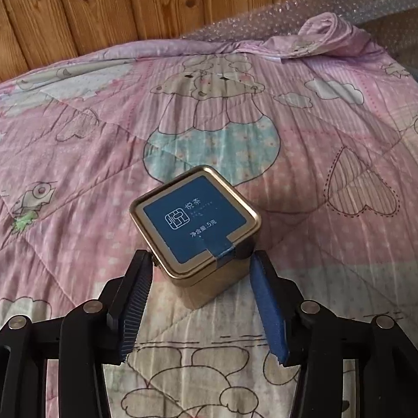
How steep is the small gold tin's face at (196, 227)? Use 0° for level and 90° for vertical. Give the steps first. Normal (right, down, forward): (-0.02, -0.50, -0.87)
Up: (-0.05, -0.53, -0.84)
Result: 3 degrees
